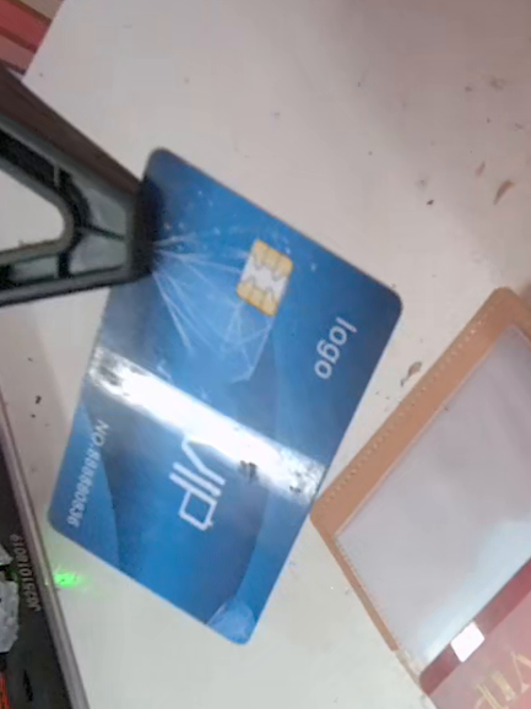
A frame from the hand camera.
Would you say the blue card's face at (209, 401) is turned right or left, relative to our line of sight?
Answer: left
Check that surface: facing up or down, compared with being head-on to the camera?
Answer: down
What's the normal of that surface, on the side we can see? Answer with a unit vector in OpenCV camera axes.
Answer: (-0.37, 0.22, -0.90)
